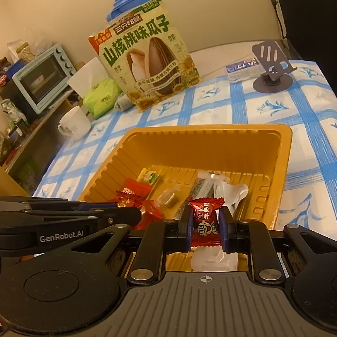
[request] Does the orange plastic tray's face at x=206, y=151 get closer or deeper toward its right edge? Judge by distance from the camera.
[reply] Closer.
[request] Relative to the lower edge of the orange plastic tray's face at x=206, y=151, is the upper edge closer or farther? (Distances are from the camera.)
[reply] Closer.
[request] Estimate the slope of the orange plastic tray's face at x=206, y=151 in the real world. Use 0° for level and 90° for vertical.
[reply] 74 degrees.
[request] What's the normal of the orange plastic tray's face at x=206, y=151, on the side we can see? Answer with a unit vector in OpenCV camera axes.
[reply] [-0.55, 0.57, -0.61]
